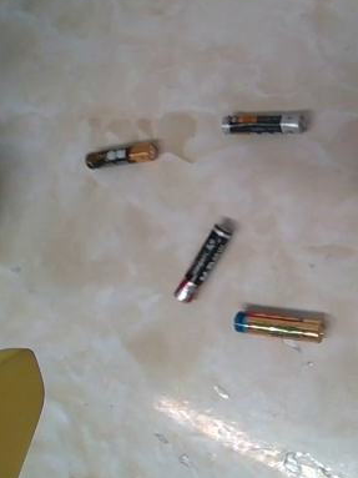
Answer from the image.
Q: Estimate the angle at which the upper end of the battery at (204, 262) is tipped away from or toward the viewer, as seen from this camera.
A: Toward the viewer by 19°
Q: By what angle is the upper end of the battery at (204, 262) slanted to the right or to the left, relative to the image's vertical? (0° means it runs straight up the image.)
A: To the right by 31°
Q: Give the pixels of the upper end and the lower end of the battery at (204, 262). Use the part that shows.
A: (227, 224) and (180, 301)
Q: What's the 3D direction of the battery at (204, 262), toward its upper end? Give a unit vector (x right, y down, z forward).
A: (0.48, -0.82, -0.31)
